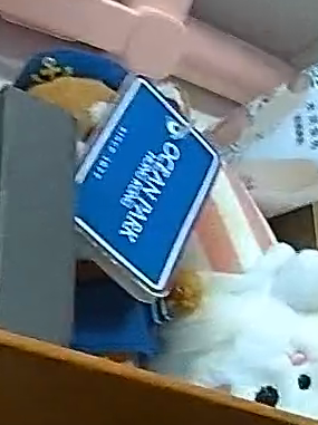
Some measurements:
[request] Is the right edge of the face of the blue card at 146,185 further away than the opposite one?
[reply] Yep.
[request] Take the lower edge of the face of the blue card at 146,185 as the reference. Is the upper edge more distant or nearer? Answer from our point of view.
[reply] More distant.
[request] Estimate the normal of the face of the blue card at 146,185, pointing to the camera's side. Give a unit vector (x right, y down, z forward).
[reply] [0.60, -0.35, -0.72]
